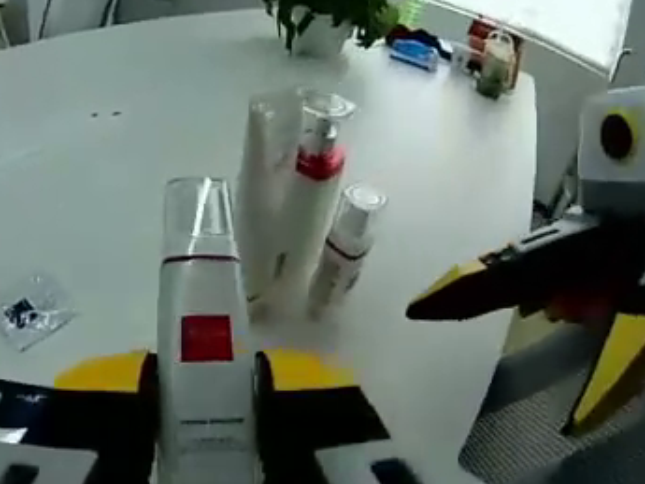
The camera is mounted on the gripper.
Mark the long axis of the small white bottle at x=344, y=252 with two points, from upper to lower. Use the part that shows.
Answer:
x=367, y=185 and x=317, y=318
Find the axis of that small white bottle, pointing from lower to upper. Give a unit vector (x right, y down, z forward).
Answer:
x=0.25, y=-0.79, z=-0.57
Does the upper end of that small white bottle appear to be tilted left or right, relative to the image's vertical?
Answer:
right
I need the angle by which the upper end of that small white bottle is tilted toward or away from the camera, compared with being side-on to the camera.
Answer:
36° toward
